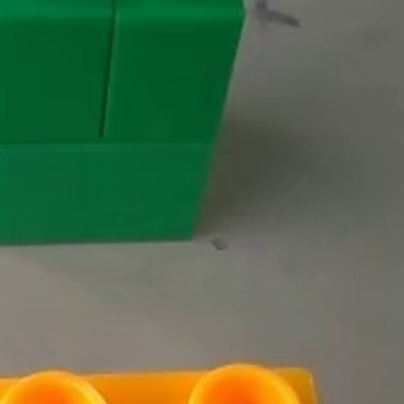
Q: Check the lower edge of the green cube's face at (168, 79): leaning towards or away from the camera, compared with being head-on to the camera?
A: Away.
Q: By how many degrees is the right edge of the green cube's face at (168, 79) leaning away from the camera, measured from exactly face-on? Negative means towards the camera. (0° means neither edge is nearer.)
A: 8
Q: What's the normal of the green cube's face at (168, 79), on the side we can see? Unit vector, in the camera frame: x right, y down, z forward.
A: (0.13, 0.66, -0.74)
